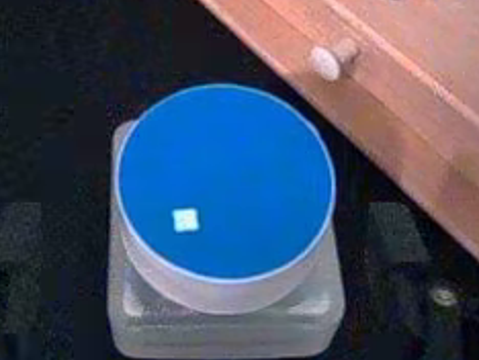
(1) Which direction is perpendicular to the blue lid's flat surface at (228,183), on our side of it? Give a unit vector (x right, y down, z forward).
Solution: [0.05, -0.47, -0.88]
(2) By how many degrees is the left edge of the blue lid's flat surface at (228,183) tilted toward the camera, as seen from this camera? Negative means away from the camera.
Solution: 3
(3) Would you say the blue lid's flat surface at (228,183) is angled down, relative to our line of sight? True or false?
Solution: False
